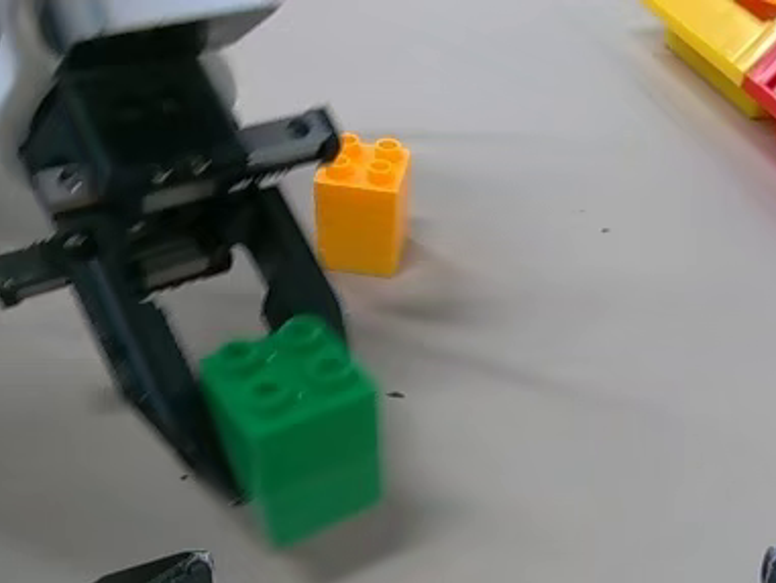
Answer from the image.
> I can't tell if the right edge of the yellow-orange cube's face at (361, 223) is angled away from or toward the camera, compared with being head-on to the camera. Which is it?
toward the camera
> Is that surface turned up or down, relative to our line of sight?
down
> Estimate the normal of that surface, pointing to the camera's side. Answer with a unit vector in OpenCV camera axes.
(-0.11, 0.60, -0.79)
